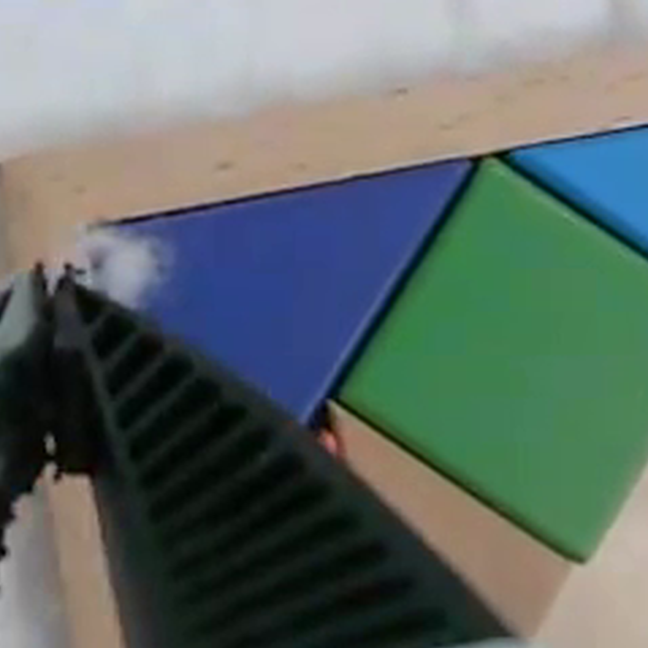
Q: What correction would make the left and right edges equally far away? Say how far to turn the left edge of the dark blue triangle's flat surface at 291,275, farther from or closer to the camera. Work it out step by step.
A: Normal (right, down, forward): x=0.17, y=0.02, z=-0.99
Result: turn it farther from the camera by 8°
